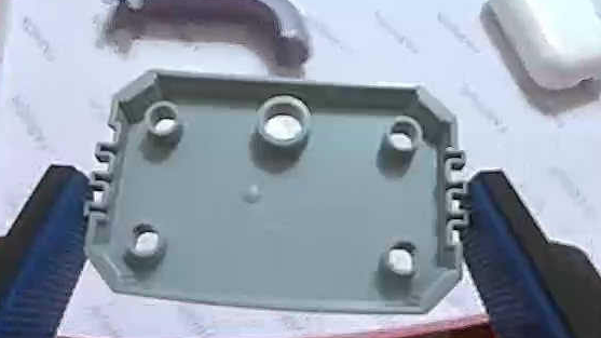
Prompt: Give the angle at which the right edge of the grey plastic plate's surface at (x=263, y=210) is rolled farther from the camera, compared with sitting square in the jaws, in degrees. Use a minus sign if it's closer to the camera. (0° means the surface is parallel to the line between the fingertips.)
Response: -3

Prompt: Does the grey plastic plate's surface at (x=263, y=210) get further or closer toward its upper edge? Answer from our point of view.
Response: further

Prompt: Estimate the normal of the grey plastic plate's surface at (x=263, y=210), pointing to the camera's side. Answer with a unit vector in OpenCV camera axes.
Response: [0.01, -0.31, -0.95]

